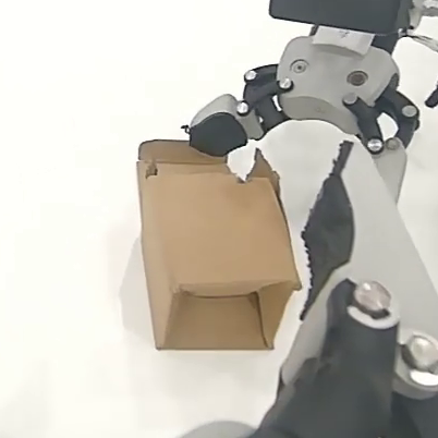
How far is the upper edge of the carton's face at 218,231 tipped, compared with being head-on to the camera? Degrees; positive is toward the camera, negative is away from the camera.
-35
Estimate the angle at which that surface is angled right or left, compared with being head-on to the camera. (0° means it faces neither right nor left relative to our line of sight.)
Right by 13 degrees
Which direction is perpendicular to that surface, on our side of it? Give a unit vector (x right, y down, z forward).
[0.18, -0.58, -0.79]
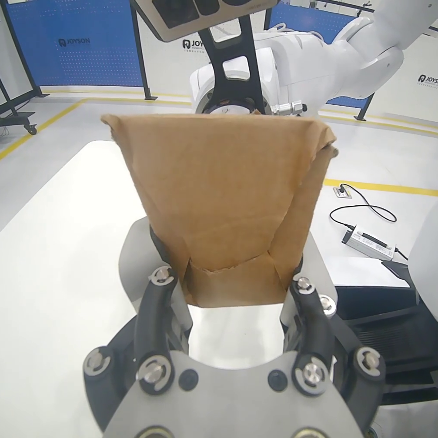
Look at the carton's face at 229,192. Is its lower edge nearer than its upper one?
No
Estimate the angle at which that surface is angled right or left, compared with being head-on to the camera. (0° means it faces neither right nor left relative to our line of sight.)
0 degrees
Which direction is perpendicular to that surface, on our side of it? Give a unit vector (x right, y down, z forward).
[-0.04, 0.51, -0.86]
